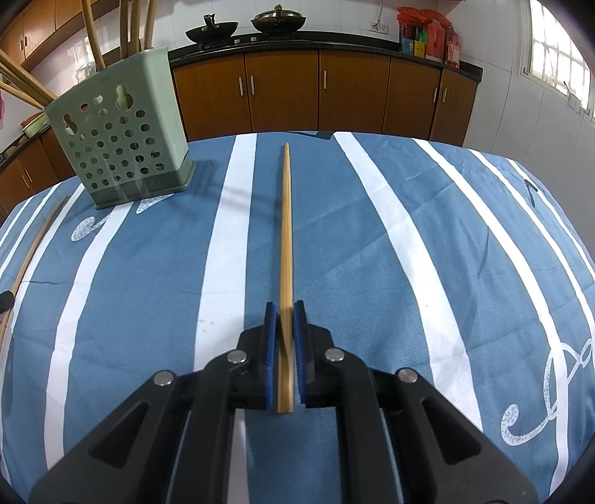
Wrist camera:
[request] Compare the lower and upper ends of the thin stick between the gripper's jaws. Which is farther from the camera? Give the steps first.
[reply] Ends: upper (286, 143); lower (285, 412)
Axis, lower to upper (right, down, forward): [-0.03, -0.75, 0.66]
Result: The upper end
